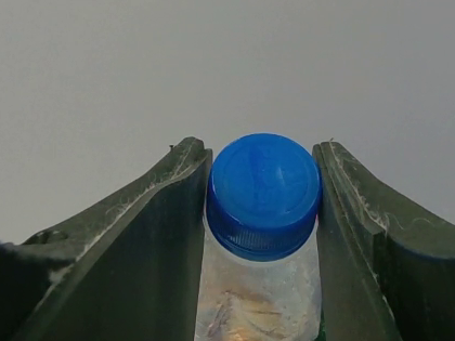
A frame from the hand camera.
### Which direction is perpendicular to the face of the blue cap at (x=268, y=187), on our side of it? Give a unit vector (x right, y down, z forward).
[0.02, -0.44, -0.90]

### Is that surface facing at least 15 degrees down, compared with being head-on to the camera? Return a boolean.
False

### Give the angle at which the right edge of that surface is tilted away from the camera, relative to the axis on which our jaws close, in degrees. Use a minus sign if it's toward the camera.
5

